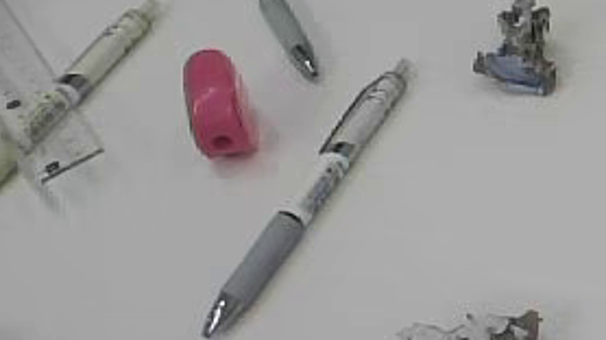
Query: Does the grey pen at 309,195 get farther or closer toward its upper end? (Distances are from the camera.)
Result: Farther.
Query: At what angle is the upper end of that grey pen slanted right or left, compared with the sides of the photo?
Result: 35 deg right.
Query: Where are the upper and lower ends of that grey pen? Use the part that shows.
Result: 405,60 and 207,339
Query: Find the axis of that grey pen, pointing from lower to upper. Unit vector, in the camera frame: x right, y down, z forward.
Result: x=0.50, y=-0.72, z=0.48
